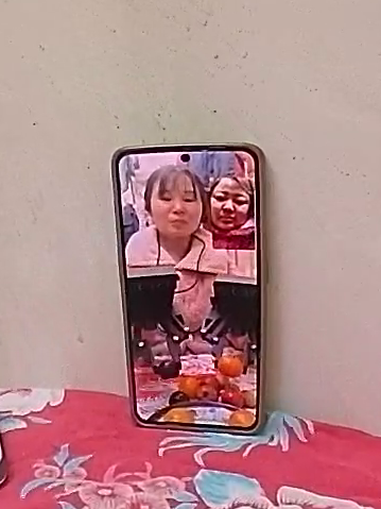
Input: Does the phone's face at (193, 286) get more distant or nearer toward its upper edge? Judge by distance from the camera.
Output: nearer
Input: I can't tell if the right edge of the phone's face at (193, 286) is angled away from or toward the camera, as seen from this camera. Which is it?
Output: toward
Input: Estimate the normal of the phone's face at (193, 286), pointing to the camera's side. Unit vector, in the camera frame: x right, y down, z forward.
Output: (-0.20, 0.12, -0.97)
